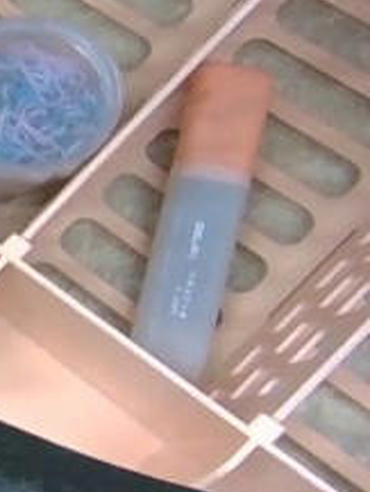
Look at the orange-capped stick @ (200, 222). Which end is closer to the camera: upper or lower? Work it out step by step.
Ends: lower (163, 373); upper (239, 64)
Axis, upper to lower (right, down, forward): (-0.20, 0.95, -0.23)
Result: The lower end.
